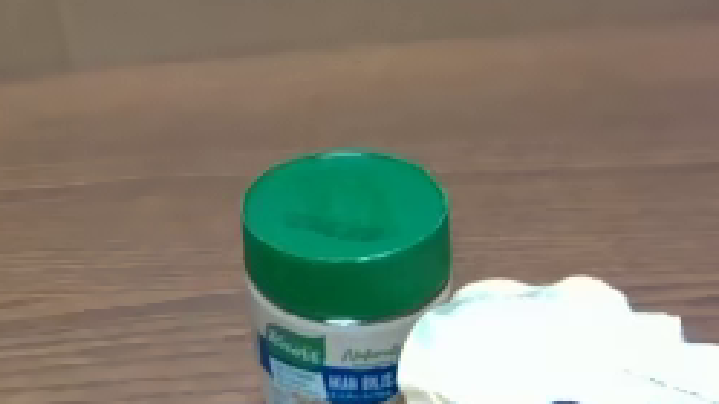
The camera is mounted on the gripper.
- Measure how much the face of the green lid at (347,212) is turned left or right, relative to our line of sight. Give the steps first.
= Normal (right, down, forward): [-0.01, -0.80, -0.59]
Result: 2° left
